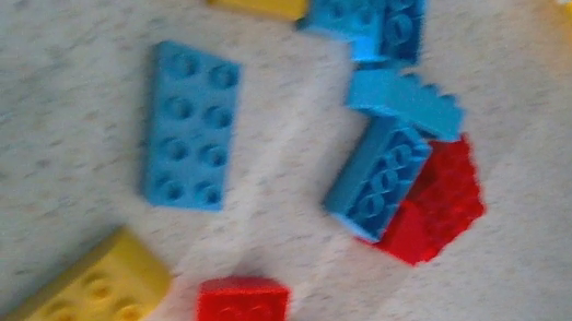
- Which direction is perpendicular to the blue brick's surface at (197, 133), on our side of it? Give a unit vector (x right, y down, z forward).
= x=0.44, y=0.07, z=-0.89
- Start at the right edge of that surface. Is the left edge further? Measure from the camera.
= no
